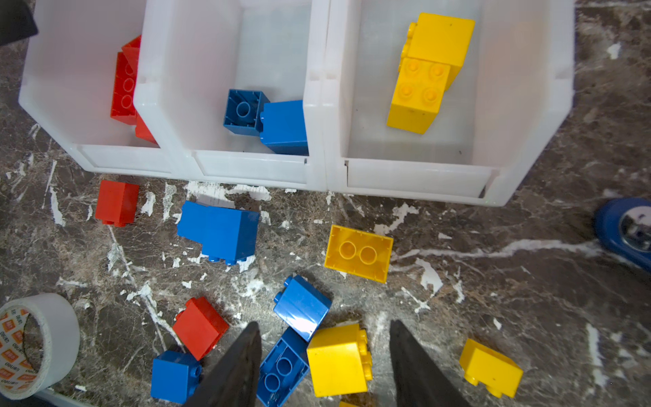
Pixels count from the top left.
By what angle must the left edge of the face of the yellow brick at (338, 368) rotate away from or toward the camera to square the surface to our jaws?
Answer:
Turn it toward the camera by 11 deg
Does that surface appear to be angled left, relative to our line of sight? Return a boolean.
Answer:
True
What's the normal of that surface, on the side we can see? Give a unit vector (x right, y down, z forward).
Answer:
[-0.18, -0.07, -0.98]
